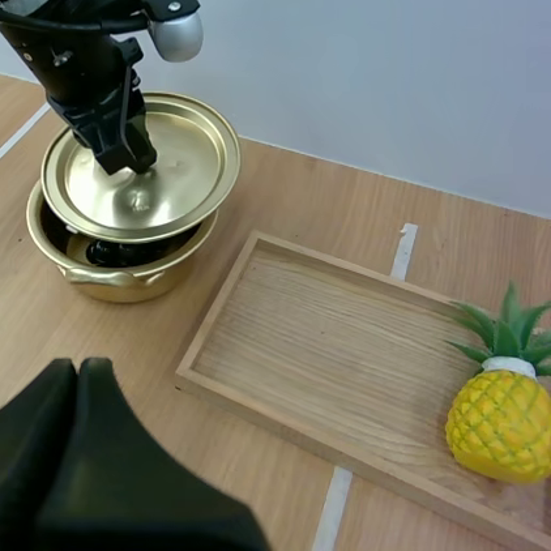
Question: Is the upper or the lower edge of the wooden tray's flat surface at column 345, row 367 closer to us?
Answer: Lower.

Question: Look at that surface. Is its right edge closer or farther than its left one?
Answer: Farther.

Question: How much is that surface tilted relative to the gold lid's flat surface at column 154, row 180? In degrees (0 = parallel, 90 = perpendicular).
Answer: 5°.

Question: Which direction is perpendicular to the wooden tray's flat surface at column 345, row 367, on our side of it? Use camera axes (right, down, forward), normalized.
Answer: (0.12, -0.59, -0.80)

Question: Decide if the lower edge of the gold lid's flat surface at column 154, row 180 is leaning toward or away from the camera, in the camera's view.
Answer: Toward.

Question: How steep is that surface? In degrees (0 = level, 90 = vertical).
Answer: 6°.

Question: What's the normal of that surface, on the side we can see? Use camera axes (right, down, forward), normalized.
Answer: (0.12, -0.51, -0.85)

